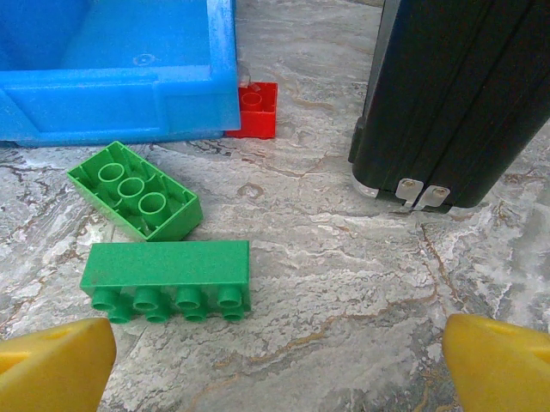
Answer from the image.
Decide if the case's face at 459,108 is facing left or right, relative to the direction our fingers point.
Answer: left
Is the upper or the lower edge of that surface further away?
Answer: the lower edge
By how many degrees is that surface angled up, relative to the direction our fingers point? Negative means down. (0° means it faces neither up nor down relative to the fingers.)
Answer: -30
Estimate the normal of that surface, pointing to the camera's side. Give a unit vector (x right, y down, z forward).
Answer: [-0.26, 0.79, -0.55]
